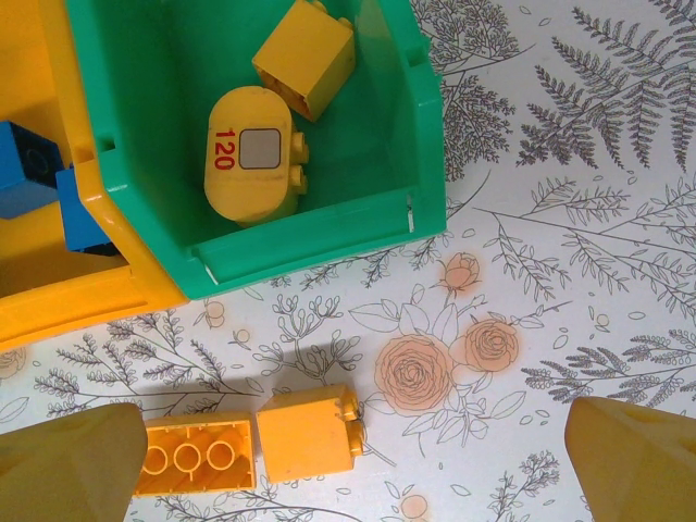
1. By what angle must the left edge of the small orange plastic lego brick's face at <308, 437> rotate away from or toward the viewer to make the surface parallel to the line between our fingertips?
Turn it 3° toward the viewer.
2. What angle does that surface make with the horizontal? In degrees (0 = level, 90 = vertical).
0°.
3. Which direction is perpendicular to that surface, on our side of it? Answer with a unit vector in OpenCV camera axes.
x=-0.07, y=-0.08, z=-0.99
